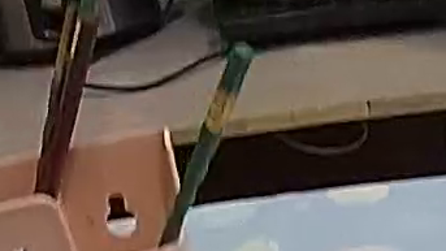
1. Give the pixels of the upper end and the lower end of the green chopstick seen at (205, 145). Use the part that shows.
(245, 44) and (165, 247)
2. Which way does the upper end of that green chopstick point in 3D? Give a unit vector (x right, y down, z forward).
x=0.29, y=-0.72, z=-0.62
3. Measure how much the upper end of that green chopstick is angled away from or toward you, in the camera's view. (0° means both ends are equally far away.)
41 degrees toward me
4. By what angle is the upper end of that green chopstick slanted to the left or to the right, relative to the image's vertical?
22 degrees to the right
